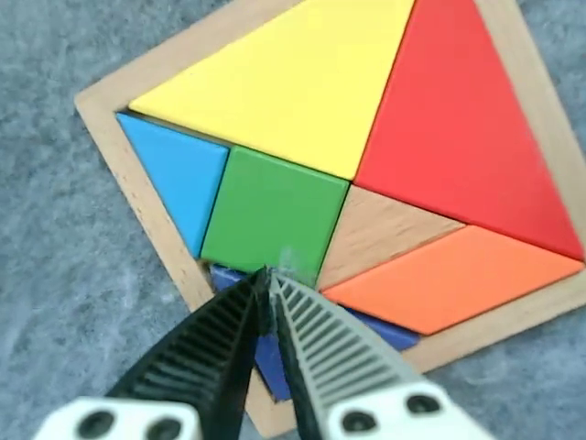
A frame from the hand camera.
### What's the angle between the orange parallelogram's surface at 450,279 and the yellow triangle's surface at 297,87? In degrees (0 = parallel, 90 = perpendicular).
3 degrees.

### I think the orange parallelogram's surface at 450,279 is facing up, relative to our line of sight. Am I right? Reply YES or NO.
NO

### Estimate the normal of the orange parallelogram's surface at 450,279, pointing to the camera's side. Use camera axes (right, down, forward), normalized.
[-0.05, 0.16, -0.99]

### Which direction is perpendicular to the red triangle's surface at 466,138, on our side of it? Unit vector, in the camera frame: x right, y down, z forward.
[-0.06, 0.11, -0.99]

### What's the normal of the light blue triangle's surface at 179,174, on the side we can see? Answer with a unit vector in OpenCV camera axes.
[-0.11, 0.14, -0.98]

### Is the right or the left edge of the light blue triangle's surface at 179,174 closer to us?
Right.

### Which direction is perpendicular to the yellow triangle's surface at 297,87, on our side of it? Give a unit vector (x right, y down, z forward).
[-0.08, 0.11, -0.99]

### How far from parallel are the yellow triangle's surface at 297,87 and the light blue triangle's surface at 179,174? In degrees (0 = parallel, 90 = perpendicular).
3 degrees.

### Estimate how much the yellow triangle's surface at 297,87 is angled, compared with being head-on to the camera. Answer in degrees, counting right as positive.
-4

